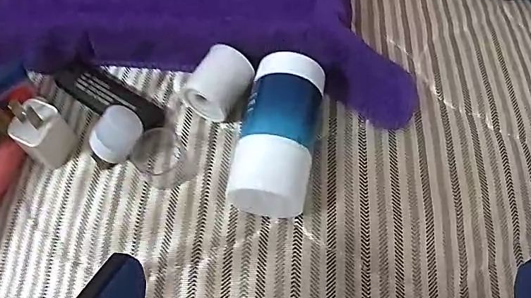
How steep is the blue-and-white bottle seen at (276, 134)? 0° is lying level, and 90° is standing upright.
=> 3 degrees
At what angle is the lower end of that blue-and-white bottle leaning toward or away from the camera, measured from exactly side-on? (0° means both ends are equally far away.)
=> 28 degrees toward the camera
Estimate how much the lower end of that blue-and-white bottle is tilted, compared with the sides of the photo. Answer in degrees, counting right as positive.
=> -14
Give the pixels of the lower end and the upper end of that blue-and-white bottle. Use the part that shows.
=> (256, 216) and (296, 52)
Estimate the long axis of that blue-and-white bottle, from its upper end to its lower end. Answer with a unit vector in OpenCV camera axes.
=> (-0.22, 0.88, -0.42)
